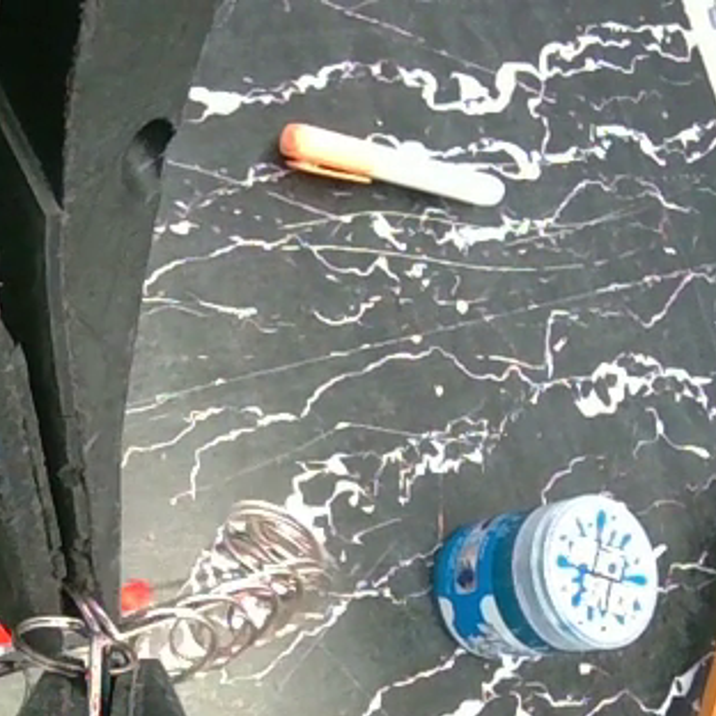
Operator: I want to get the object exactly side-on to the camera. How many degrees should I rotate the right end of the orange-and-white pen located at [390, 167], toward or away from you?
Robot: turn it 35° toward me
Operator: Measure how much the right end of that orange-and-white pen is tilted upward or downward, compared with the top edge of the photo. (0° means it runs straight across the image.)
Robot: 12° down
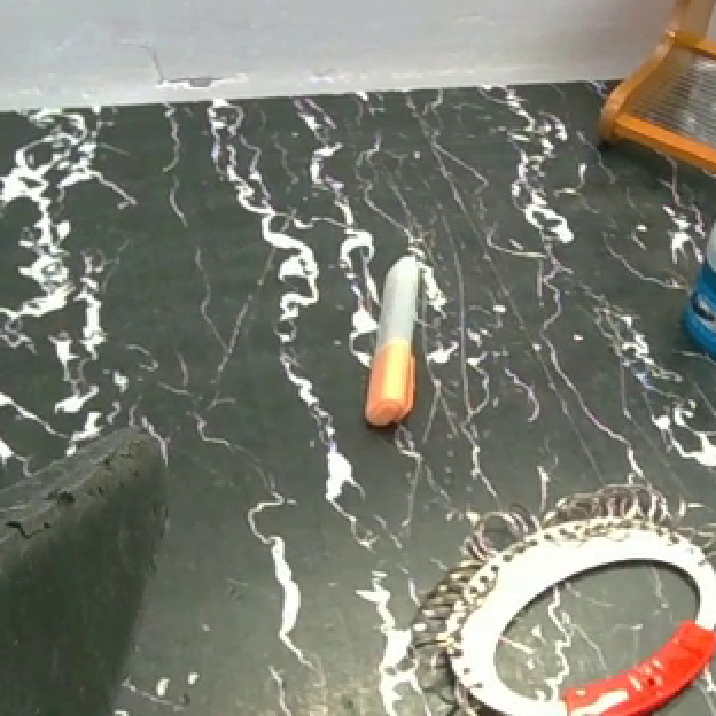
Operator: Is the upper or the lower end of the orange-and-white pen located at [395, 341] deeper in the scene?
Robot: upper
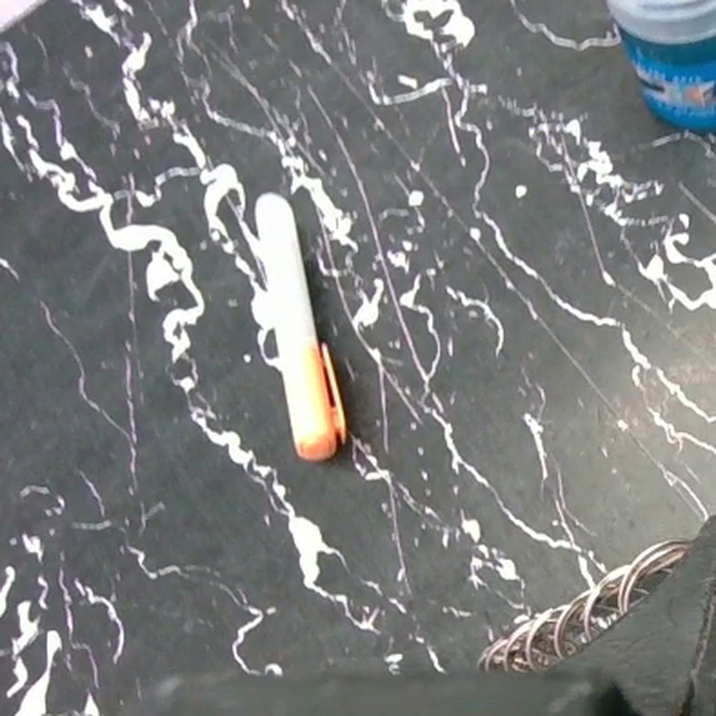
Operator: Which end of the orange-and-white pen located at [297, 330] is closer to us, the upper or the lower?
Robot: lower
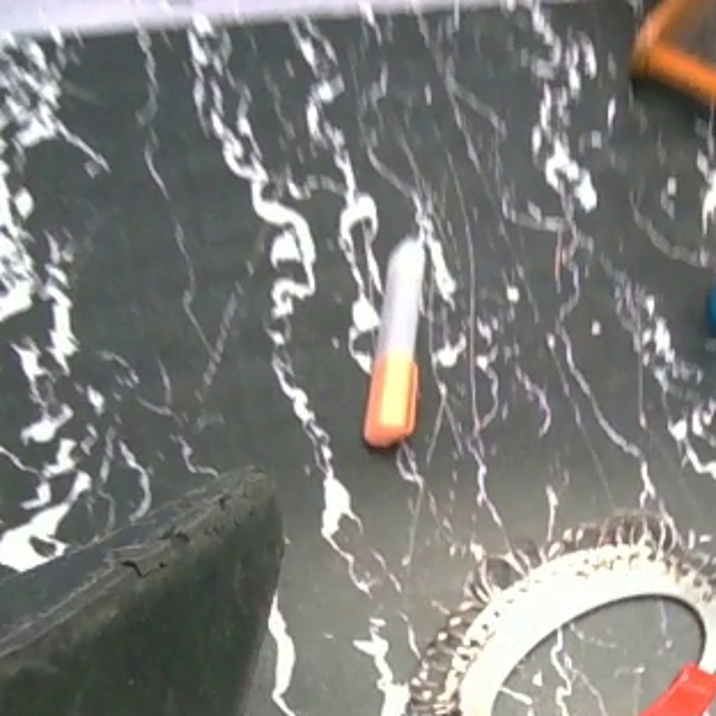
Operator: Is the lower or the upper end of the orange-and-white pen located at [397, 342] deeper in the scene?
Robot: upper
